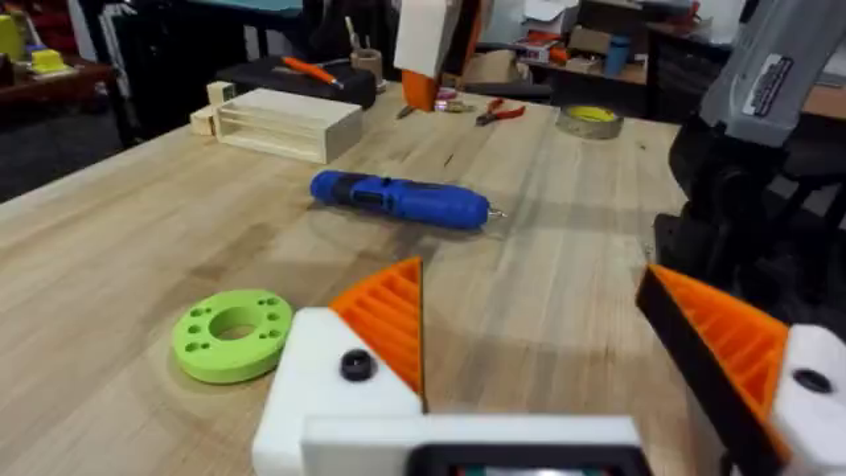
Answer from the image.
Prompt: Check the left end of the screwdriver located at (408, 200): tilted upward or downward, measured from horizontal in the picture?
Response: Upward

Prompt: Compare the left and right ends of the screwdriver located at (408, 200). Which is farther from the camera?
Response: The left end

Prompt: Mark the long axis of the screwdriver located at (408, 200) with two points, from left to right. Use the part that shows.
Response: (311, 182) and (503, 218)

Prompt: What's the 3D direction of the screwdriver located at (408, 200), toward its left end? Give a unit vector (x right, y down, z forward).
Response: [-0.94, -0.20, 0.27]

